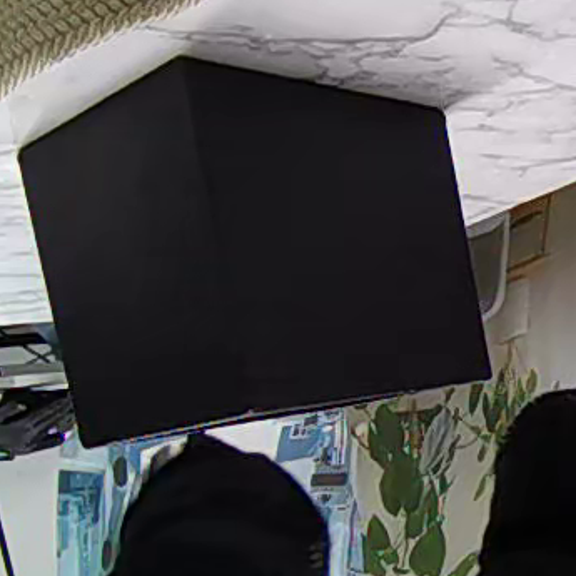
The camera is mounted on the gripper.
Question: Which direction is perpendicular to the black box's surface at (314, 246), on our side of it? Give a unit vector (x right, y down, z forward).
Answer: (0.54, -0.17, -0.82)

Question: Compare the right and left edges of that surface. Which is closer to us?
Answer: left

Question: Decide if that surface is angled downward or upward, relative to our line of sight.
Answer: up

